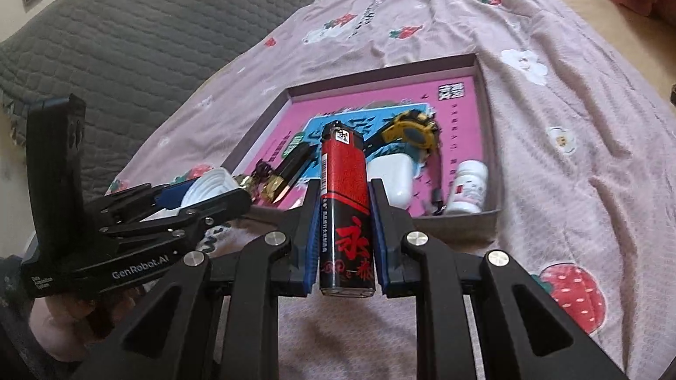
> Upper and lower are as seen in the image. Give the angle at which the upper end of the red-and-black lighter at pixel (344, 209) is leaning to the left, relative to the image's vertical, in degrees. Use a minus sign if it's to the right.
2
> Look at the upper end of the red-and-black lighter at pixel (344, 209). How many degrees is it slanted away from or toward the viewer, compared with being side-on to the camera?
24 deg away
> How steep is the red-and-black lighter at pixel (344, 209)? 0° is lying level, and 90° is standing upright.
12 deg
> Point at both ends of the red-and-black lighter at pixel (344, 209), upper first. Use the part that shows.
(342, 120) and (347, 298)
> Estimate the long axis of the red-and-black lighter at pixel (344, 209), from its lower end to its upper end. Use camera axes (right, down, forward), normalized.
x=-0.01, y=-0.90, z=0.44
